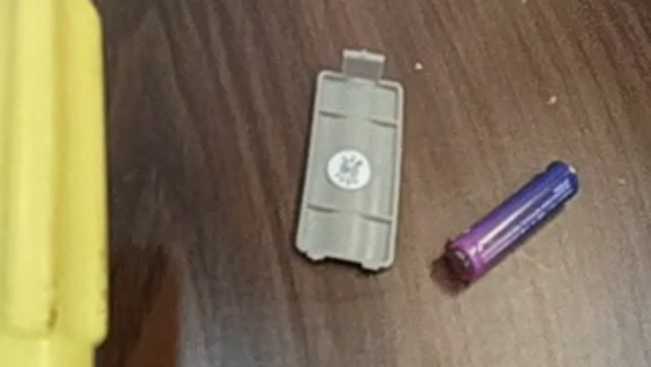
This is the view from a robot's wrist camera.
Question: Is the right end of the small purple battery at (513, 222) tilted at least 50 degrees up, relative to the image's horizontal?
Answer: nope

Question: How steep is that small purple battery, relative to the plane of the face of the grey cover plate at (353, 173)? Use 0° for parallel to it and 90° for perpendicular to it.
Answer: 1 degree

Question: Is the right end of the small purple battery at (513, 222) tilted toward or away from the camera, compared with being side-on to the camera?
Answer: away

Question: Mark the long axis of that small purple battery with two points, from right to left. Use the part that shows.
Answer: (573, 171) and (451, 271)

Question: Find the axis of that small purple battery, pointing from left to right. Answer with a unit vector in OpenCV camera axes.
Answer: x=0.77, y=-0.49, z=0.41

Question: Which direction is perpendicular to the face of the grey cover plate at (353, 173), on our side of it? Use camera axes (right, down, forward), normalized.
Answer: x=0.11, y=-0.51, z=-0.85

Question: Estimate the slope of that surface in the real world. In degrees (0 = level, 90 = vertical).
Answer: 1 degree

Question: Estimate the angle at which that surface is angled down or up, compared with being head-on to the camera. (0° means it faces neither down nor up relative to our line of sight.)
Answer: 32 degrees up

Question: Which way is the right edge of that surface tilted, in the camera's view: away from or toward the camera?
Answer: away

